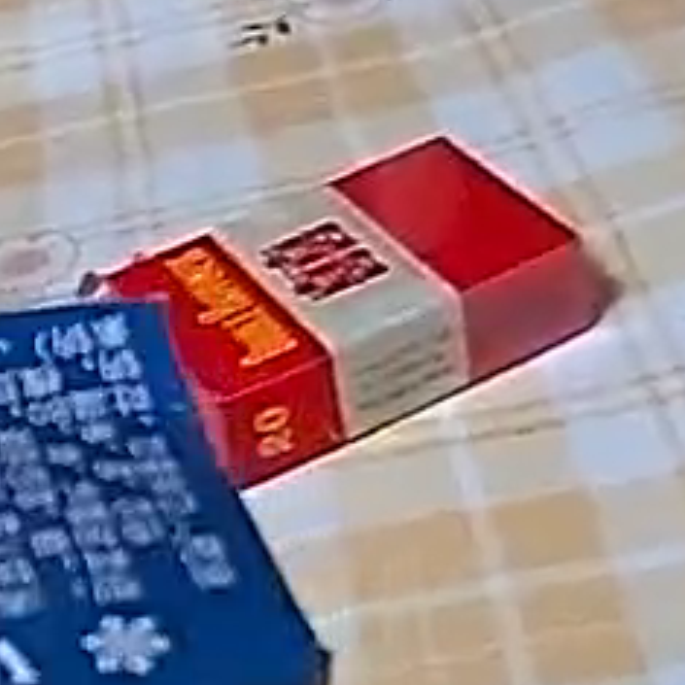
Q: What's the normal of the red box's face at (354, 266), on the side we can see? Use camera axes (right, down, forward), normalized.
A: [-0.11, -0.80, -0.59]
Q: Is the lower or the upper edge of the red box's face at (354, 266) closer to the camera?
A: lower
